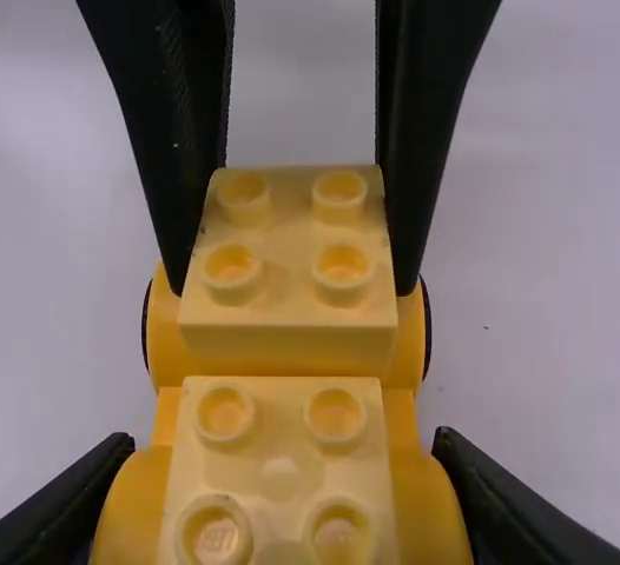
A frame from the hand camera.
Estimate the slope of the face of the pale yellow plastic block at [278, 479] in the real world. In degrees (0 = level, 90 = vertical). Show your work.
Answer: Normal (right, down, forward): x=0.00, y=-0.57, z=-0.82
Up: x=-0.01, y=-0.58, z=-0.81
Result: 1°
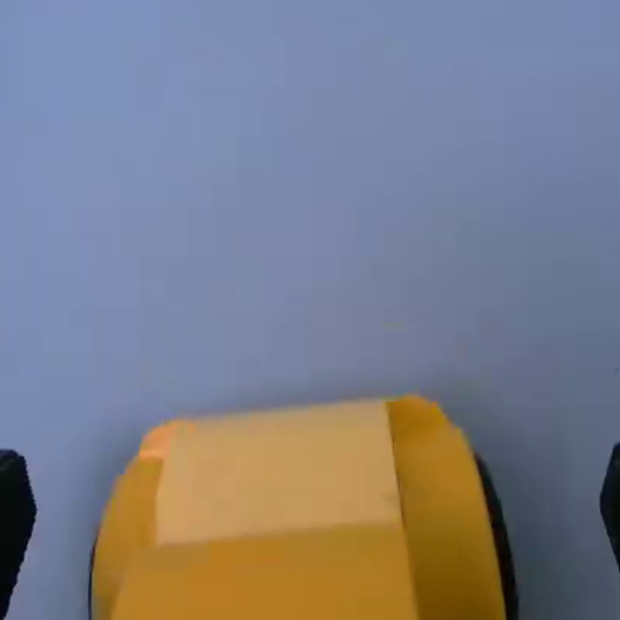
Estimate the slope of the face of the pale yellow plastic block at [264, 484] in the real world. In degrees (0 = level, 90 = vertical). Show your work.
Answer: Normal (right, down, forward): x=-0.11, y=-0.71, z=-0.70
Up: x=-0.13, y=-0.18, z=-0.97
Result: 34°
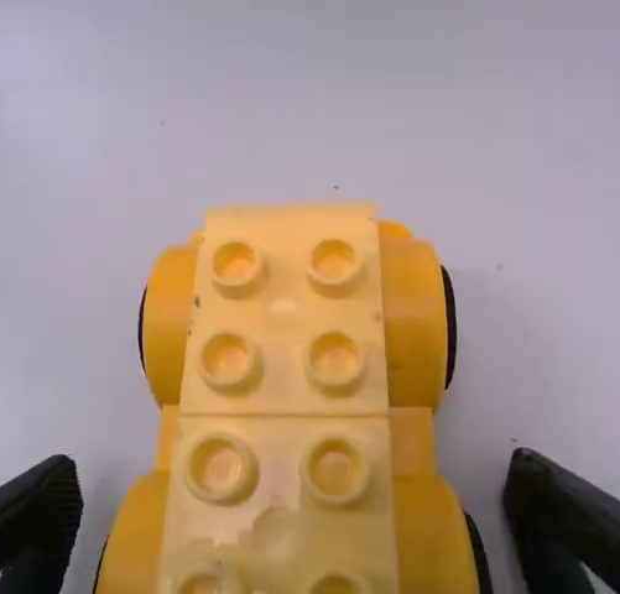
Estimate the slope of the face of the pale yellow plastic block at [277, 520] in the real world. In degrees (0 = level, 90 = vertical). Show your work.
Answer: Normal (right, down, forward): x=-0.04, y=-0.45, z=-0.89
Up: x=-0.08, y=-0.42, z=-0.90
Result: 2°
